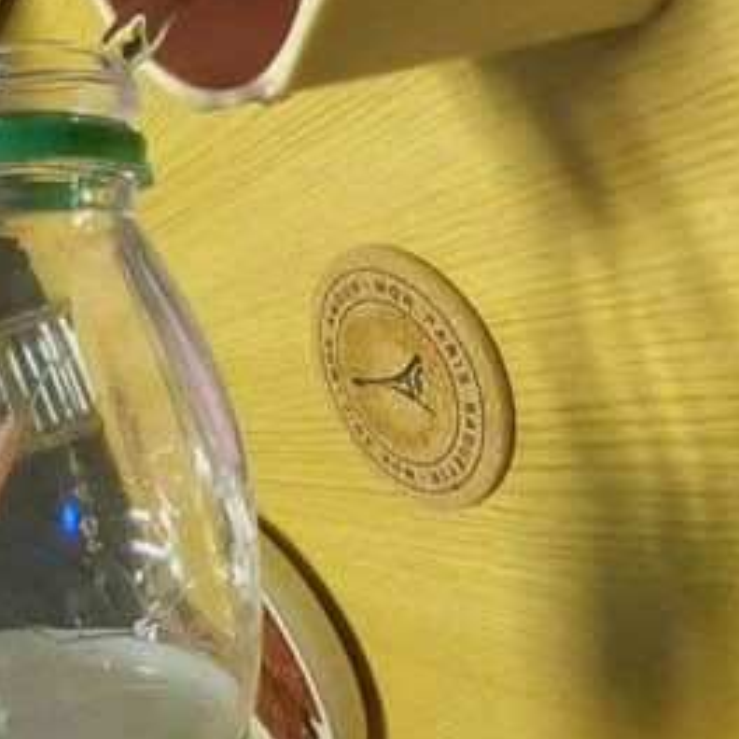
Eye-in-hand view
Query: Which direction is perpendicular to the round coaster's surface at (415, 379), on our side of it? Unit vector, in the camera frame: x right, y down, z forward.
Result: [-0.80, 0.32, -0.50]
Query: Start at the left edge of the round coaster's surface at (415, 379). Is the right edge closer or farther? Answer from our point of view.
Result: Closer.
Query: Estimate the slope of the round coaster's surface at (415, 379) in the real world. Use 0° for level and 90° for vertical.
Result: 4 degrees.
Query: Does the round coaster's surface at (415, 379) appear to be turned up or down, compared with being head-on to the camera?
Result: Down.
